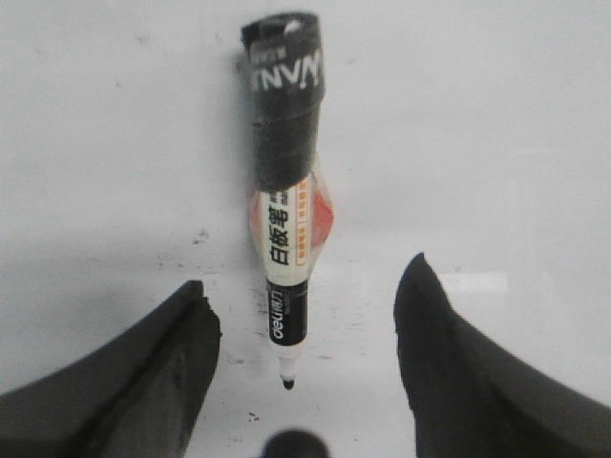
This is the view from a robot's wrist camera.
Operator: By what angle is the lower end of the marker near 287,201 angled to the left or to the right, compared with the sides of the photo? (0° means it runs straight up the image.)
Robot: 0°.
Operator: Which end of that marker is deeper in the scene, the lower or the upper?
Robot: Lower.
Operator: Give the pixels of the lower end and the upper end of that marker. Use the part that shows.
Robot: 287,388 and 287,12
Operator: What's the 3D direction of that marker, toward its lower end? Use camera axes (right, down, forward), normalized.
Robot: (-0.02, 0.84, 0.55)
